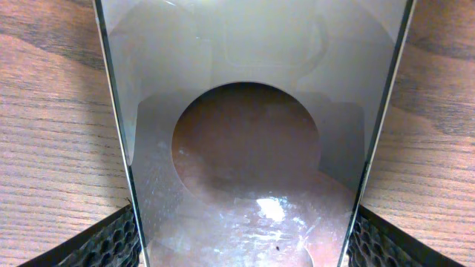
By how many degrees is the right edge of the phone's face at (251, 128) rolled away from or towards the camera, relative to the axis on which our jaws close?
0°
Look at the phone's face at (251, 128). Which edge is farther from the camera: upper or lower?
The lower edge
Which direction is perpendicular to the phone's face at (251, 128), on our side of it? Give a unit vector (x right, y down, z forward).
[-0.01, 0.39, -0.92]
